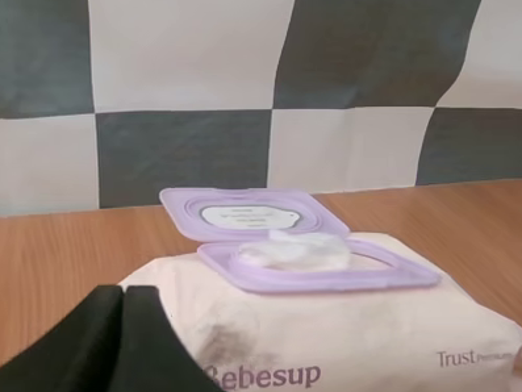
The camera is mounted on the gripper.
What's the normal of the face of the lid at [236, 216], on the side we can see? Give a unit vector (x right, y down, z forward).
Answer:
(0.21, -0.90, -0.38)
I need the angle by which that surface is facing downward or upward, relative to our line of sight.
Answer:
64° up
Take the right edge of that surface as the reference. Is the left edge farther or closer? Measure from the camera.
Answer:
Closer
